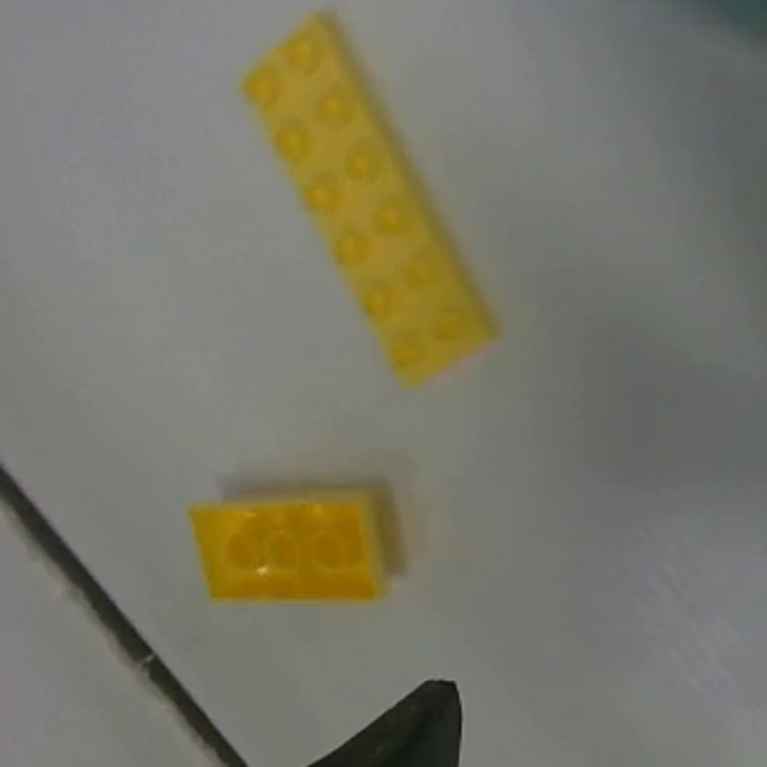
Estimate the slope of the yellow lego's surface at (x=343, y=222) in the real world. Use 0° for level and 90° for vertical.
5°
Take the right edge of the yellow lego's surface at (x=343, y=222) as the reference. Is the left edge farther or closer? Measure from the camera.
Farther
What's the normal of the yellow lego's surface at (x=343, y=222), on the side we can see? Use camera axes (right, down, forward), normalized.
[-0.50, 0.04, -0.86]
